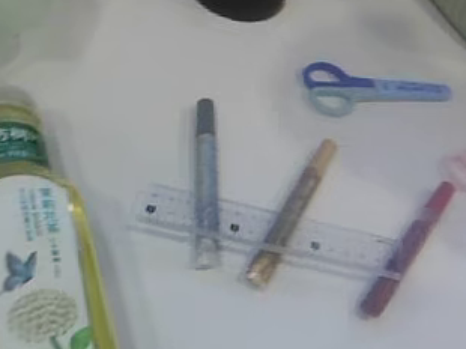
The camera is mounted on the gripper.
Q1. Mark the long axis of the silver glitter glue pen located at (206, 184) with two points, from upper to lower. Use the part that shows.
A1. (205, 99) and (207, 268)

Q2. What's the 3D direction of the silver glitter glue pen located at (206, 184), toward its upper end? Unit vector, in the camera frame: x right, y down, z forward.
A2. x=-0.03, y=-0.76, z=0.64

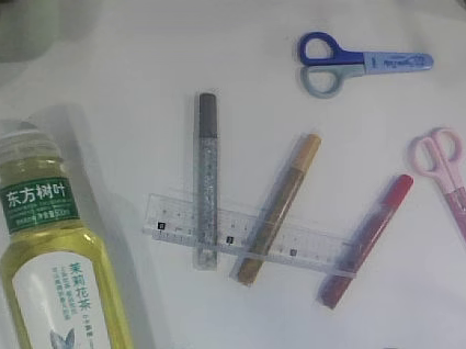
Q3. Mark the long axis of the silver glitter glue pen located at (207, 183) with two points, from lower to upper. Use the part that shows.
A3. (205, 269) and (208, 93)

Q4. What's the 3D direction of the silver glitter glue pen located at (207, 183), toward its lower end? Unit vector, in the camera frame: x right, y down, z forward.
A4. x=-0.02, y=0.98, z=-0.18

